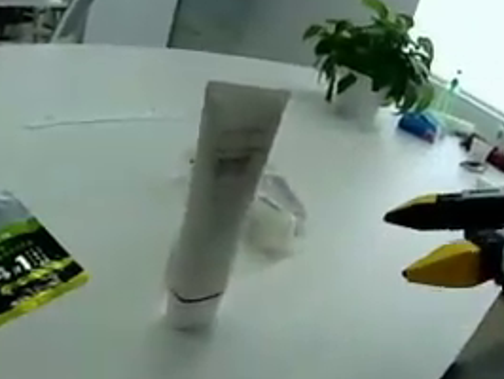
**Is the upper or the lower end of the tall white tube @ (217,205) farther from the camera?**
lower

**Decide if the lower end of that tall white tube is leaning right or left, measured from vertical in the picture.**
left

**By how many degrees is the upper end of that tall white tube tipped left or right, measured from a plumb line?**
0°

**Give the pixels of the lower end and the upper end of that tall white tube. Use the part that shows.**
(184,329) and (252,81)

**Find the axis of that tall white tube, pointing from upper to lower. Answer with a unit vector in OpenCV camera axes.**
(-0.27, 0.86, 0.42)

